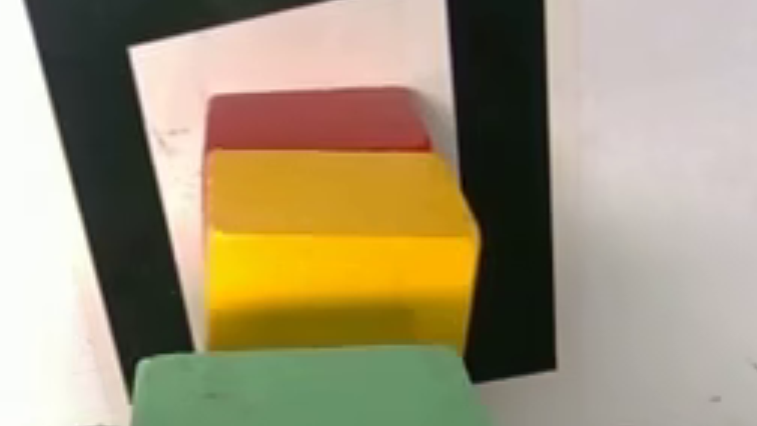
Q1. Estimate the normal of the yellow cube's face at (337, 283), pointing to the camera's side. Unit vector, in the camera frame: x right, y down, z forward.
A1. [0.11, 0.30, -0.95]

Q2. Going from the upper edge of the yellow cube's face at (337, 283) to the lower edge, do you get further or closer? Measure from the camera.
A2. further

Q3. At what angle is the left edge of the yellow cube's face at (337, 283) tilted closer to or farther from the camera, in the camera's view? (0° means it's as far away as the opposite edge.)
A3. 5 degrees closer to the camera

